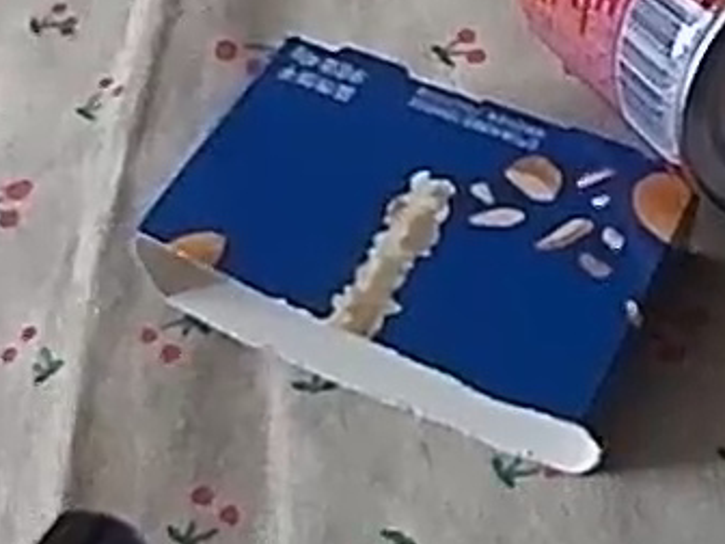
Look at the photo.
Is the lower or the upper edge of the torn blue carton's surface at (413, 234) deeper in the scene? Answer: The upper edge
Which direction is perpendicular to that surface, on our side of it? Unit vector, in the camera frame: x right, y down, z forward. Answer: x=-0.11, y=-0.57, z=-0.81
